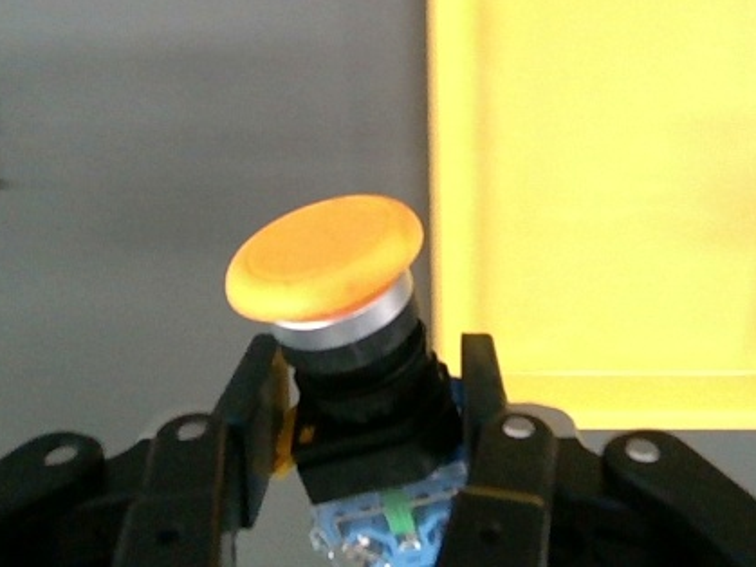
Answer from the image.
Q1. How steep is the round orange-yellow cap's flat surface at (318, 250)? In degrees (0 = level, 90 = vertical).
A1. 87°

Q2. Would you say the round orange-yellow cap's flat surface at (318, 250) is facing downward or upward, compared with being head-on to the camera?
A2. Upward

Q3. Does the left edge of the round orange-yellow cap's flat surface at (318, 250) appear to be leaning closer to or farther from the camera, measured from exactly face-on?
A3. Farther from the camera

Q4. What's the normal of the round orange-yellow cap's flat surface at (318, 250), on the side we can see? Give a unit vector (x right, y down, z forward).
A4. [-0.26, -0.80, -0.54]

